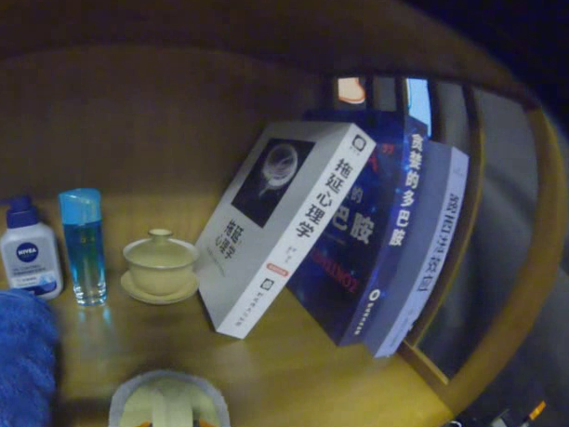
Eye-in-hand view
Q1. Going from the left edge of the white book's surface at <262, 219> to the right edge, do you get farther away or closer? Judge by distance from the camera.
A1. Closer

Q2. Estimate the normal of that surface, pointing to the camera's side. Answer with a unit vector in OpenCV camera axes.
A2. x=-0.73, y=-0.44, z=-0.52

